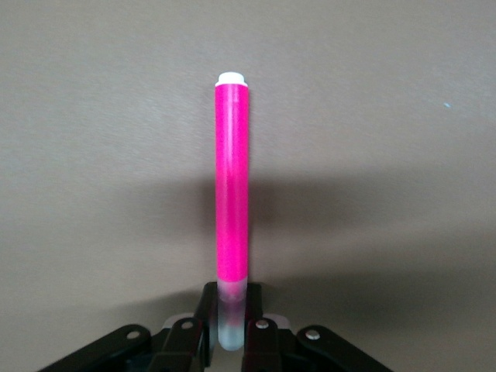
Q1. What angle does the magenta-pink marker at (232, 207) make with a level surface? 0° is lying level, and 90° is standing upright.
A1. 2 deg.

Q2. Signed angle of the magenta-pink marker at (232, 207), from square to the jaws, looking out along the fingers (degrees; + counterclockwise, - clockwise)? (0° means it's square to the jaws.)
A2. -2

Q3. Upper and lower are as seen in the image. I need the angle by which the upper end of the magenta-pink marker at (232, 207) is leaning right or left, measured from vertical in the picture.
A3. 0 deg.

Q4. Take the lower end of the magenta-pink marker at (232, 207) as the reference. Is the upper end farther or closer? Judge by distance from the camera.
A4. Closer.

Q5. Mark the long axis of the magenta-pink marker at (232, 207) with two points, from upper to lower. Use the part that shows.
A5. (232, 72) and (231, 349)

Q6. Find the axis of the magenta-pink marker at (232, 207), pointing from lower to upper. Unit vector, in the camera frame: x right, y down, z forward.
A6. (0.01, -0.99, -0.16)

